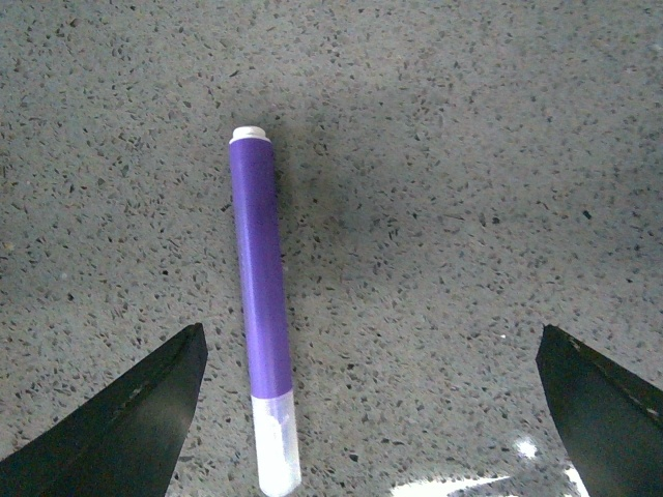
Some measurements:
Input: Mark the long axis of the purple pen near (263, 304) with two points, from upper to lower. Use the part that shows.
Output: (247, 126) and (281, 496)
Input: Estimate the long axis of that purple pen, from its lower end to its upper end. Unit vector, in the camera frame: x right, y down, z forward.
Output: [-0.10, -0.99, 0.06]
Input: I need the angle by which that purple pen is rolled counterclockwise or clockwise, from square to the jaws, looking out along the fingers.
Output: 8 deg CCW
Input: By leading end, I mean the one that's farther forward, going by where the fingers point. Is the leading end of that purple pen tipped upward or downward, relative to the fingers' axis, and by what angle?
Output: 57 deg up
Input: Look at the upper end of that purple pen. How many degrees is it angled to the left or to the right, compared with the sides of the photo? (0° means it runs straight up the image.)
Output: 5 deg left
